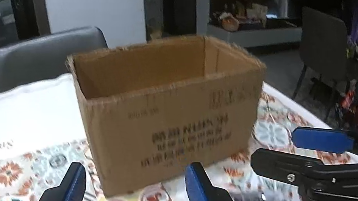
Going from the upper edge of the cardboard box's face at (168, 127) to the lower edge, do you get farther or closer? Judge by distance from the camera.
Farther.

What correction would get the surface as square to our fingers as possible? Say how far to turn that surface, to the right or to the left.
Turn it to the left by 18°.

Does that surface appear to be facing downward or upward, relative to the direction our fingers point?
Downward.

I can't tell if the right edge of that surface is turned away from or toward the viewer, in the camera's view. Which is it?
Away from the viewer.

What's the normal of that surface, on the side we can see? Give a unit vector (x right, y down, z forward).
(0.45, 0.49, -0.74)

